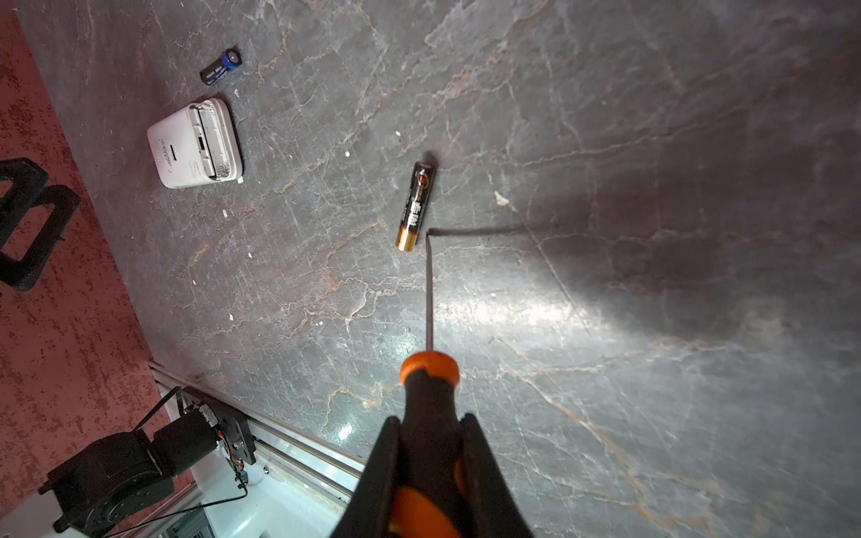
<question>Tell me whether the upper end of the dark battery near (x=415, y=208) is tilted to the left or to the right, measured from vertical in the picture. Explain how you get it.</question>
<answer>Ends: upper (x=426, y=163); lower (x=403, y=251)
Result: Right.</answer>
